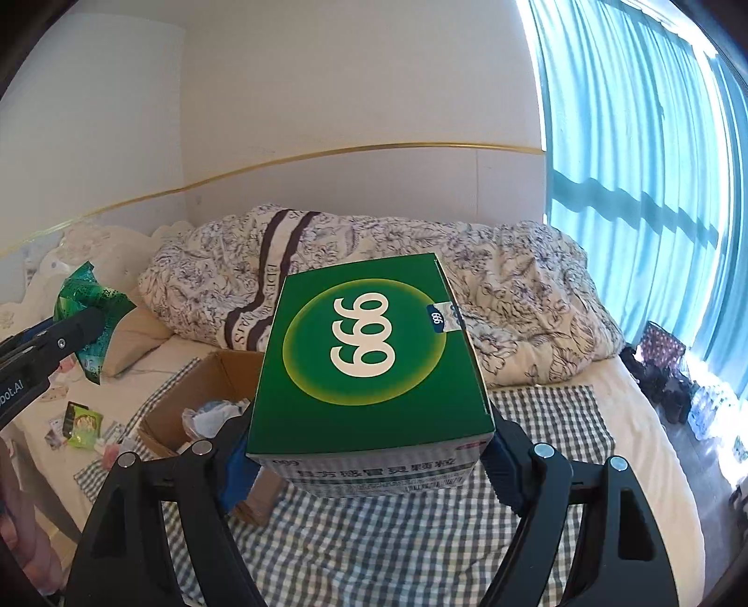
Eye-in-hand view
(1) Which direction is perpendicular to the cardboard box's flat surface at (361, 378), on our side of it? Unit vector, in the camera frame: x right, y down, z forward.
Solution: [-0.13, -0.72, -0.69]
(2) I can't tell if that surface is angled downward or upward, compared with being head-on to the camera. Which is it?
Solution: up
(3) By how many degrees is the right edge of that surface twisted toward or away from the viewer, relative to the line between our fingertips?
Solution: toward by 8 degrees
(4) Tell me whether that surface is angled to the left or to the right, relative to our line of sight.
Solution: left
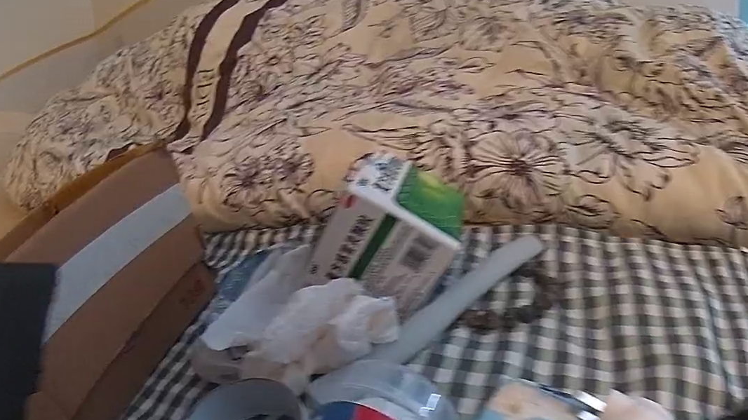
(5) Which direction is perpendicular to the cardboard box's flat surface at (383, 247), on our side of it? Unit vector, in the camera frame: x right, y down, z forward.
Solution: [-0.20, 0.37, -0.91]
